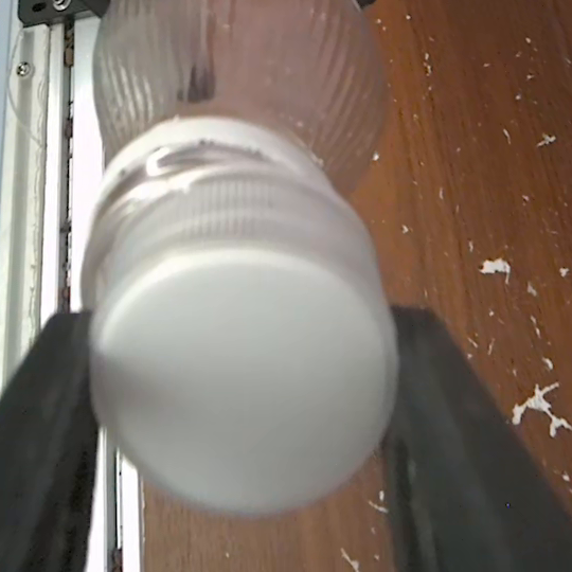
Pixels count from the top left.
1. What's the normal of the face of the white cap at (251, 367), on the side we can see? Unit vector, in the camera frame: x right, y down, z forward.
x=0.05, y=0.57, z=-0.82
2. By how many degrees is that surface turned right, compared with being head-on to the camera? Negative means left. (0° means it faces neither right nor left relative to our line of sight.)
1
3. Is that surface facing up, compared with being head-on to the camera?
No.
